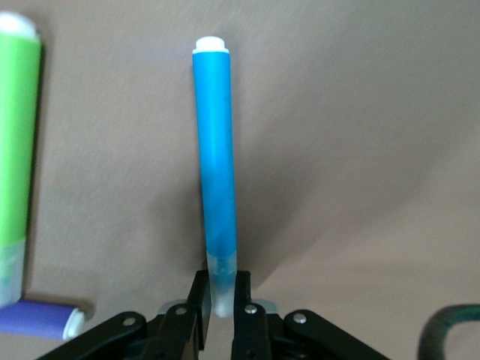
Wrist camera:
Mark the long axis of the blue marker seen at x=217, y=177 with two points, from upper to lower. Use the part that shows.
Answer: x=208, y=37 and x=226, y=316
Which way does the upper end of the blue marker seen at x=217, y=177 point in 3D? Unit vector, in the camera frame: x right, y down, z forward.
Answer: x=-0.04, y=-0.95, z=-0.30
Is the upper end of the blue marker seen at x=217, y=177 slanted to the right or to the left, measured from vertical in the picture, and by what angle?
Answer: to the left by 4°
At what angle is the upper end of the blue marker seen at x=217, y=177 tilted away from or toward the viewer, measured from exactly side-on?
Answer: toward the viewer by 21°
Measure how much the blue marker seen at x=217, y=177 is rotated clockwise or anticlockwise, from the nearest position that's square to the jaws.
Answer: anticlockwise by 2°
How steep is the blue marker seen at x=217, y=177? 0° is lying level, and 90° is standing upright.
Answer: 2°
